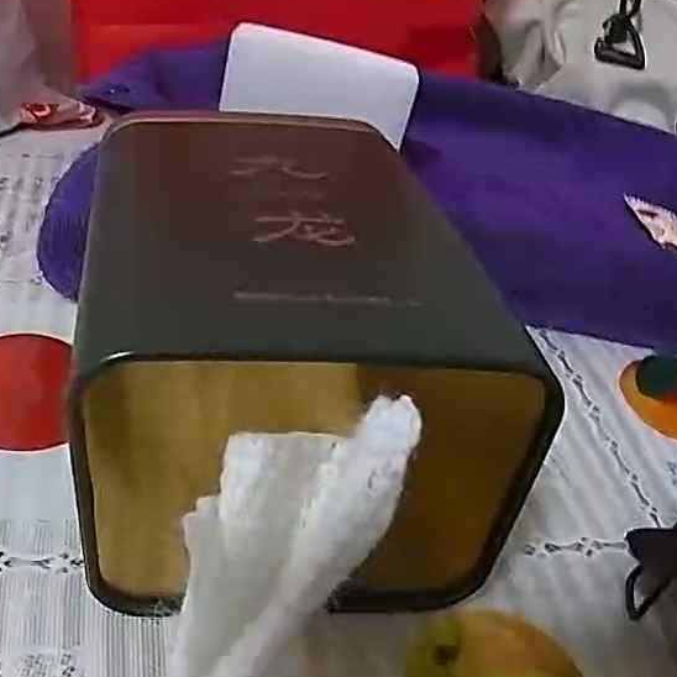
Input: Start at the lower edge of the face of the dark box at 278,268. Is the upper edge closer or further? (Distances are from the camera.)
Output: Further
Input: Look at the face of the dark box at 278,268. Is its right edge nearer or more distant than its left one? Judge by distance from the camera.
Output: More distant
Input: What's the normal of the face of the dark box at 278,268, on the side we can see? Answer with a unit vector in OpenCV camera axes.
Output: (0.14, -0.82, -0.55)
